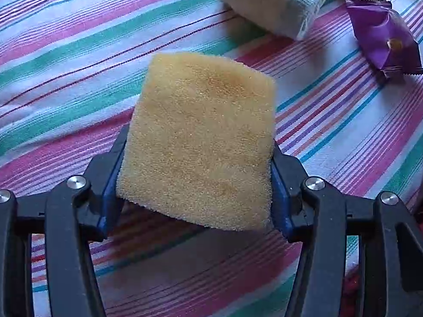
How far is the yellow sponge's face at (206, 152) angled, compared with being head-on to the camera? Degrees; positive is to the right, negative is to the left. 10
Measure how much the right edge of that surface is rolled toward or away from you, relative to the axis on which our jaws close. 6° away from me
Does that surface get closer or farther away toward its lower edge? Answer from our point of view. closer
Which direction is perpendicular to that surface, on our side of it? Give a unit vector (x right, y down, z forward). [0.18, -0.22, -0.96]
